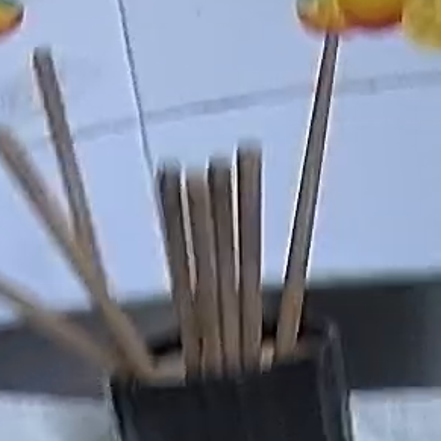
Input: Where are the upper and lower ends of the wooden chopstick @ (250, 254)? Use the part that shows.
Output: (248, 141) and (252, 367)
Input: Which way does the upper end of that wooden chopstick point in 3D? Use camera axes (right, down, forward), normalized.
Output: [-0.04, -0.71, -0.70]
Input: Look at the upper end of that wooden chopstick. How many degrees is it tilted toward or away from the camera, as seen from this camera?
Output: 48 deg toward the camera
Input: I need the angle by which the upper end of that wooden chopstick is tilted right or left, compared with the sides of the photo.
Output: 1 deg left
